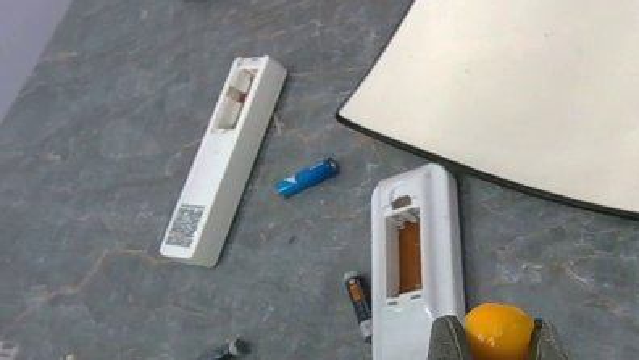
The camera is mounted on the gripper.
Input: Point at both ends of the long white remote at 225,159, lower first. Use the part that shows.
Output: 184,262 and 266,56
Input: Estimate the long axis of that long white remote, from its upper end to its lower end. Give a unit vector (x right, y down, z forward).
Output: (-0.31, 0.89, -0.32)
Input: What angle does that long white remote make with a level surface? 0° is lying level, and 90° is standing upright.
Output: 2°.
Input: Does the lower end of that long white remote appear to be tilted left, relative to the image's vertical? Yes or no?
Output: Yes.
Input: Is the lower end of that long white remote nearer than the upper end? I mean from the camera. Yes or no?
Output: Yes.
